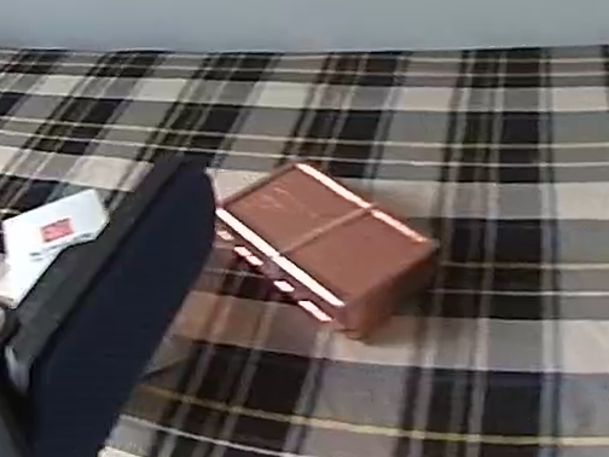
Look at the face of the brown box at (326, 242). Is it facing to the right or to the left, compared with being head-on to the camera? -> left
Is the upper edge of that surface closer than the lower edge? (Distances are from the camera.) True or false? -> false
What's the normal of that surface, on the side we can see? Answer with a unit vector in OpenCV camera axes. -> [-0.17, -0.75, -0.64]
